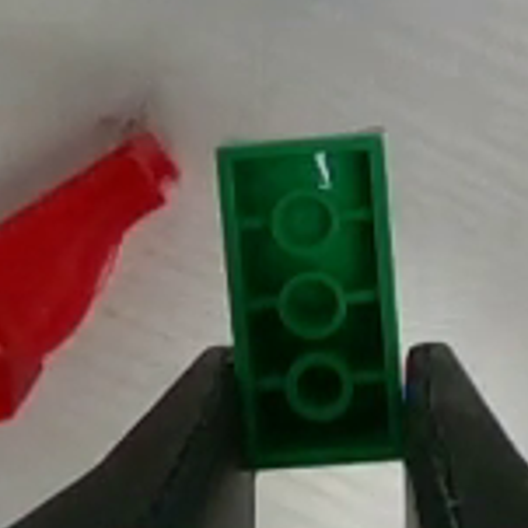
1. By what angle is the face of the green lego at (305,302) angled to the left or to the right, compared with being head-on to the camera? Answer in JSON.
{"direction": "left", "degrees": 2}
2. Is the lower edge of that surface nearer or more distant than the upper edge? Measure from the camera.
More distant.
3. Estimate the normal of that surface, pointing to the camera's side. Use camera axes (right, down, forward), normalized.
[-0.06, 0.15, -0.99]
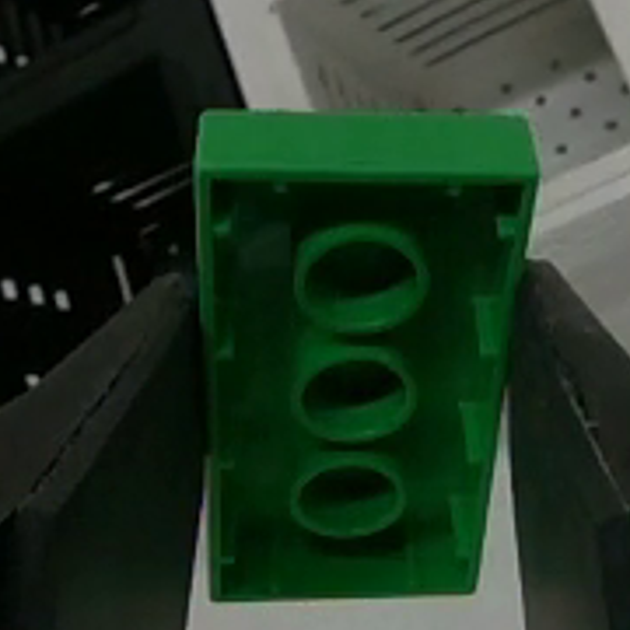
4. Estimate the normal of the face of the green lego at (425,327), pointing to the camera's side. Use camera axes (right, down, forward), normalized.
[0.03, 0.64, -0.77]
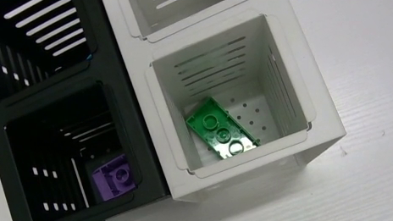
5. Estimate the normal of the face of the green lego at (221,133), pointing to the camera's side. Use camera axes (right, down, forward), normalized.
[-0.16, -0.18, -0.97]
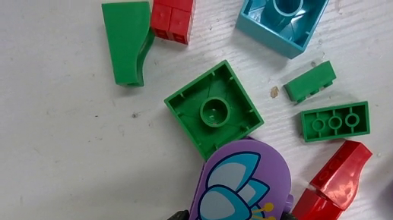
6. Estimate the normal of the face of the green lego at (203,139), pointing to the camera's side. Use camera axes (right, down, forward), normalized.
[-0.01, -0.10, -0.99]
